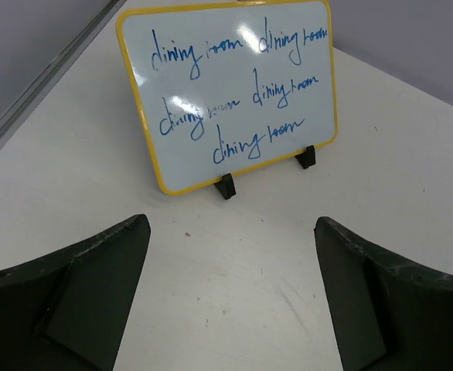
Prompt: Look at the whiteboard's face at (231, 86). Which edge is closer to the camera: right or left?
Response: the left edge

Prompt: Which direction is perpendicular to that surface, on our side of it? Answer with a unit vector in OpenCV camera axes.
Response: x=0.44, y=0.22, z=-0.87

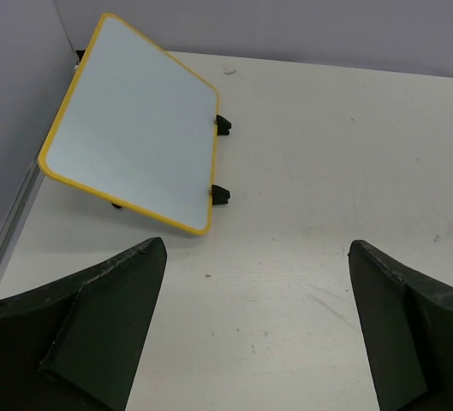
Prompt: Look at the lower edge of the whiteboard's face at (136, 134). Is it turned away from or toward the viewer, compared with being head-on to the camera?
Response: toward the viewer

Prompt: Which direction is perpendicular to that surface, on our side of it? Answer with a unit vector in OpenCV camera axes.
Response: x=0.66, y=-0.39, z=-0.64

